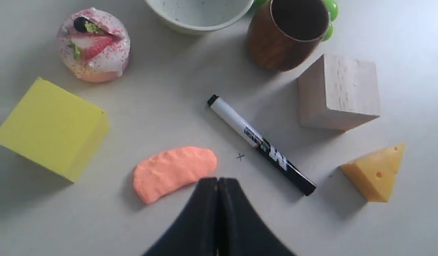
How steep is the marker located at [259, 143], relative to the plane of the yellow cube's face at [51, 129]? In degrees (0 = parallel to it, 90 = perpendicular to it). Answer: 0°
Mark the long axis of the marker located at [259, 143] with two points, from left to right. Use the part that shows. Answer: [210, 98] and [312, 191]
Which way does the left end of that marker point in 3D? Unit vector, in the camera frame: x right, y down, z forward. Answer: x=-0.73, y=-0.68, z=0.01
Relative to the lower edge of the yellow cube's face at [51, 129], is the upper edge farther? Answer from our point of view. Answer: yes
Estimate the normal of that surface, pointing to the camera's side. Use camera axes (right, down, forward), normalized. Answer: x=0.23, y=-0.26, z=-0.94
